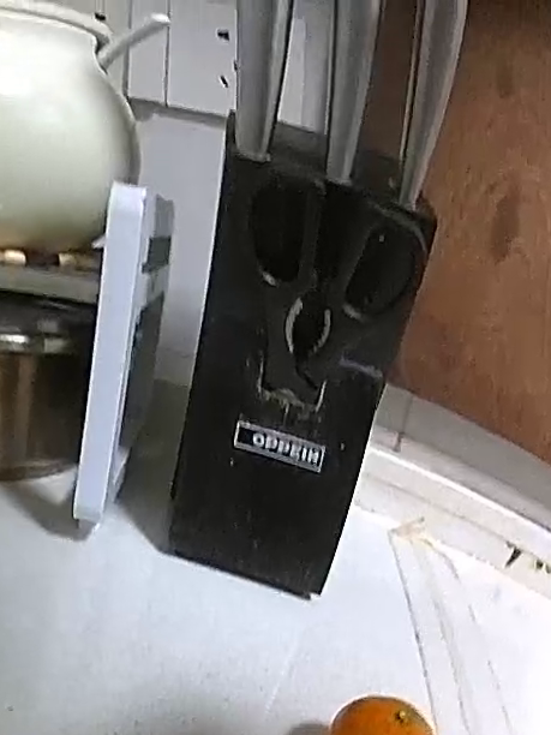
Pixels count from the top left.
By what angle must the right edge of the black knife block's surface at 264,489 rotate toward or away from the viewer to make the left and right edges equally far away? turn it toward the viewer by 4 degrees
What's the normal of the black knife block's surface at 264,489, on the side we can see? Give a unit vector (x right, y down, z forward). [0.09, 0.04, -0.99]
